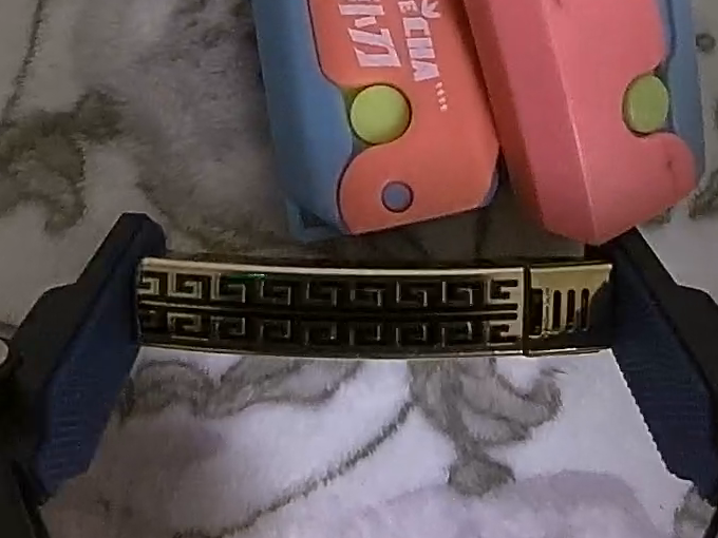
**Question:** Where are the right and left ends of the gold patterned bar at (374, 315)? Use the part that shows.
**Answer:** (612, 307) and (136, 298)

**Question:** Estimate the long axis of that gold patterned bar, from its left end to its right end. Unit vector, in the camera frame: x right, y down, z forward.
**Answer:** (1.00, 0.03, 0.02)

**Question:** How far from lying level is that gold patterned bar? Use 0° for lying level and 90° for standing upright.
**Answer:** 0 deg

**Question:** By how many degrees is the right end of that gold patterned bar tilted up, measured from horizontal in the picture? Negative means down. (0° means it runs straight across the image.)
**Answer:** -1

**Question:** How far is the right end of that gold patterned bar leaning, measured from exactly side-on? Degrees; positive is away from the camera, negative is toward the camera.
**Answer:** 3

